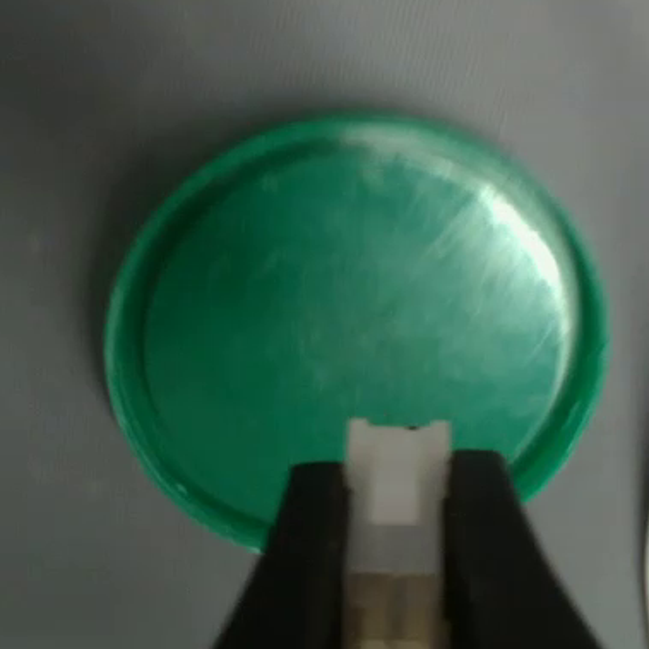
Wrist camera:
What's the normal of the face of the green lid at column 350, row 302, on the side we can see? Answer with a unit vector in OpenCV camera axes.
(0.02, 0.42, -0.91)
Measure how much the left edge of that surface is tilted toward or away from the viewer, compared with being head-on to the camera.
toward the viewer by 2 deg
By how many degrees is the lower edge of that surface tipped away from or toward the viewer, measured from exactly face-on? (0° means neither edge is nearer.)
away from the viewer by 23 deg
